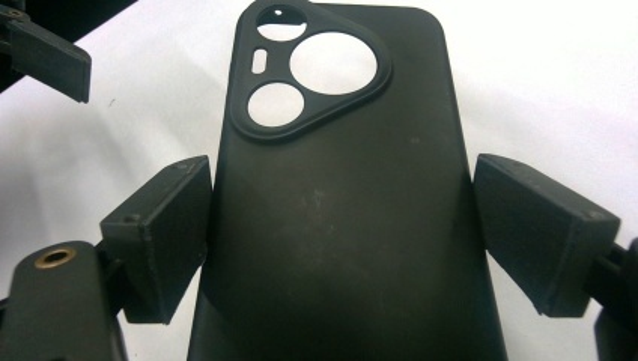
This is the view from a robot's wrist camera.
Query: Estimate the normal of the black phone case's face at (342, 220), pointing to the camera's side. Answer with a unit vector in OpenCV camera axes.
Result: x=0.02, y=-0.37, z=-0.93
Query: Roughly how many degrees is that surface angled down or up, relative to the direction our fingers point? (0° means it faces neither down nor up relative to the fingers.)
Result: 39 degrees up
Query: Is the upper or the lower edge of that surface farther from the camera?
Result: The upper edge
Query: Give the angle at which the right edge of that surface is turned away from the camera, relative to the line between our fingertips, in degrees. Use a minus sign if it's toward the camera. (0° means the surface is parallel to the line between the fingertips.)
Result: 1
